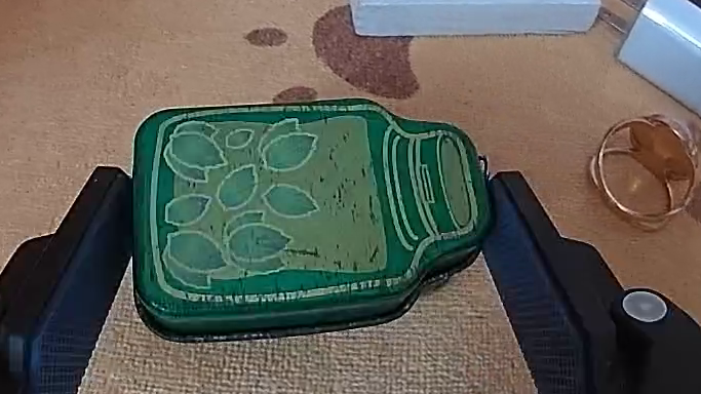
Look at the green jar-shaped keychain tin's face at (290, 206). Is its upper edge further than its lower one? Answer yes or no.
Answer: Yes.
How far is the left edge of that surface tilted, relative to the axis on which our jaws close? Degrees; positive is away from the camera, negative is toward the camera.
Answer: -3
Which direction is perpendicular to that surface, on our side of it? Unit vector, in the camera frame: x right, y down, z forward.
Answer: (0.14, -0.37, -0.92)
